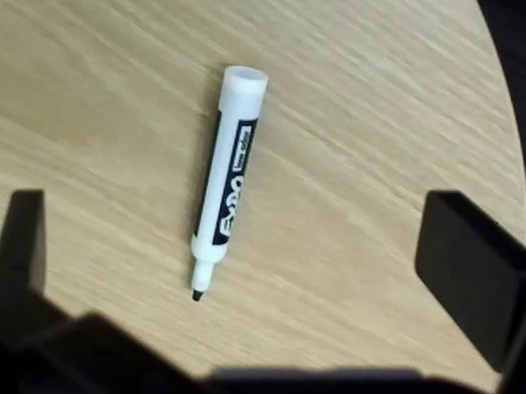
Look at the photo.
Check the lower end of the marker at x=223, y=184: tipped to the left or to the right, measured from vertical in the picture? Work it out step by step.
Ends: lower x=197, y=301; upper x=250, y=68
Result: to the left
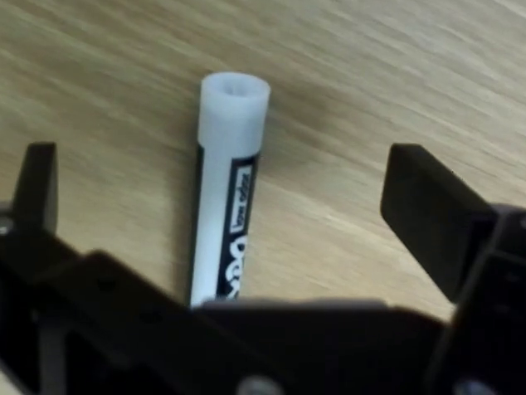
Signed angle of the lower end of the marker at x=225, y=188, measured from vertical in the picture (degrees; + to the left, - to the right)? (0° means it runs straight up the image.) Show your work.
Ends: lower x=212, y=310; upper x=237, y=72
Result: 6
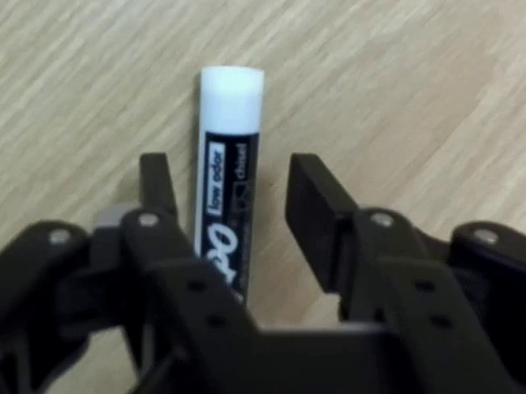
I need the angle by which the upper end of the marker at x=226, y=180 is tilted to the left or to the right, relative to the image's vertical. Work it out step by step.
Ends: upper x=231, y=66; lower x=222, y=298
Result: to the right by 2°
